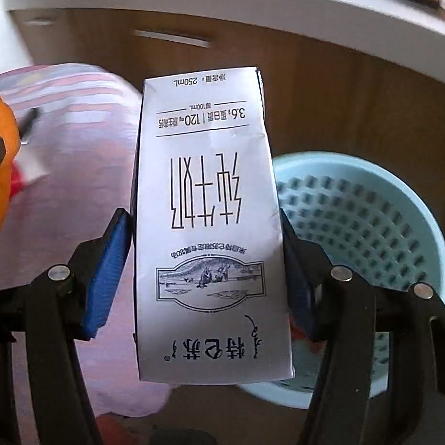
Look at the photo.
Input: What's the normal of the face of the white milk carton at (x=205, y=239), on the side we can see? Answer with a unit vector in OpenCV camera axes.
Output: [-0.06, -0.22, -0.97]
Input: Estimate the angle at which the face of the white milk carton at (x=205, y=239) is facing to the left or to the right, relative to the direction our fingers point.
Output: 10 deg to the left.
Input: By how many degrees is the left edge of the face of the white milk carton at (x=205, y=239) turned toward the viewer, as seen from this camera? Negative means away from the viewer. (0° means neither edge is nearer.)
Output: -7
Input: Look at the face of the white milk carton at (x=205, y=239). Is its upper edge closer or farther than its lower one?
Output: Farther.
